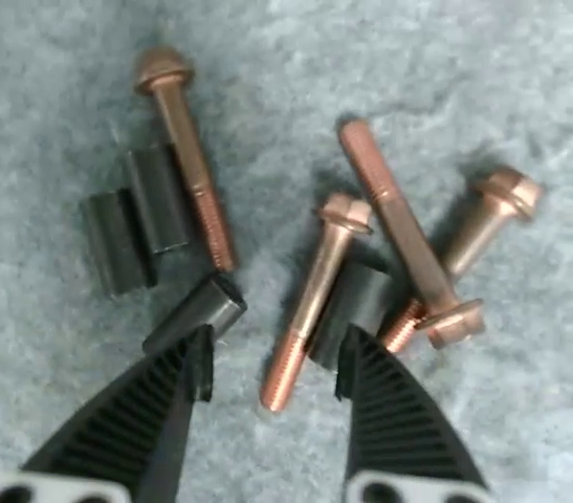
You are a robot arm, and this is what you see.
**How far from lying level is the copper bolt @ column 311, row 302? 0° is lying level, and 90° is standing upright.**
5°

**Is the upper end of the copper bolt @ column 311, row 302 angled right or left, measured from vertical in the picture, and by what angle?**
right by 22°

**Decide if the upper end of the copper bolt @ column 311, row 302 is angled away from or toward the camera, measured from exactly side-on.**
toward the camera

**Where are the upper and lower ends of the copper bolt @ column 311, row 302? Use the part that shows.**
column 354, row 197 and column 267, row 409

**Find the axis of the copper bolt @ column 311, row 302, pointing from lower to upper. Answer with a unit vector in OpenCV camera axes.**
(0.36, -0.92, -0.13)

